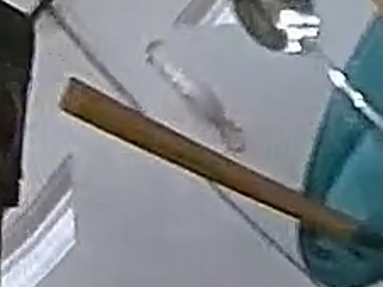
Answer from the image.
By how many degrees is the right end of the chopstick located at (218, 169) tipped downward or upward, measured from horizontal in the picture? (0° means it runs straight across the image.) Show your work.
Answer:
Ends: right (378, 241); left (63, 91)
Result: down by 26°
